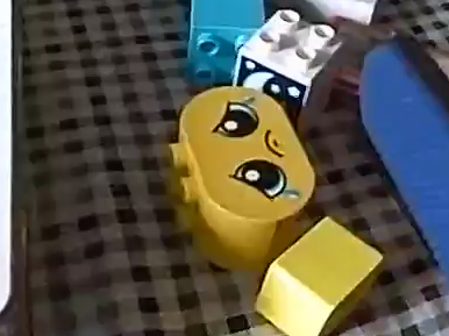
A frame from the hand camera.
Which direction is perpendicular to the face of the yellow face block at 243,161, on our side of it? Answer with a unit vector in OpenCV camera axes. (0.11, -0.63, -0.77)
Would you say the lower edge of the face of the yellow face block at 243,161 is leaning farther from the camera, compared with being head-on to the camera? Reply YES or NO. NO
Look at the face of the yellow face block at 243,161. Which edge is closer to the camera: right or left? left
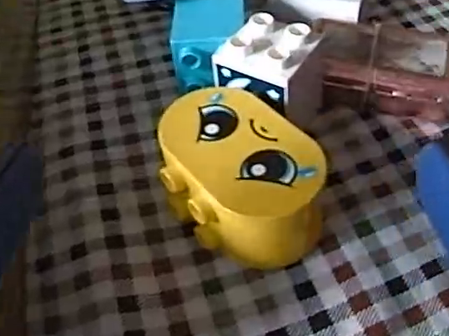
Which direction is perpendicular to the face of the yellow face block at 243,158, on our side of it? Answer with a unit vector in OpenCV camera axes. (-0.09, -0.63, -0.77)
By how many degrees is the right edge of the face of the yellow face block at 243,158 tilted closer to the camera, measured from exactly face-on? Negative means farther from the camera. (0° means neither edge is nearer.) 5
